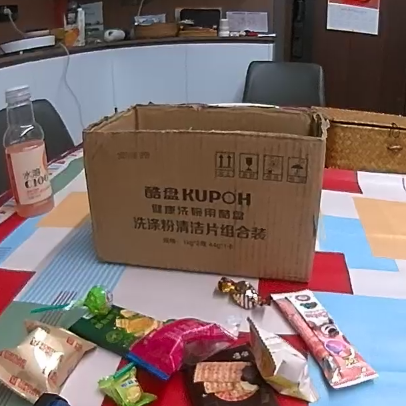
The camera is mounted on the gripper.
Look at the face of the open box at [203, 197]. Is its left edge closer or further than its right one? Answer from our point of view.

further

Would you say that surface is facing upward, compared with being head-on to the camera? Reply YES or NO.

NO

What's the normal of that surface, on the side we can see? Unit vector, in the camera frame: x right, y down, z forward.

[-0.24, 0.40, -0.88]

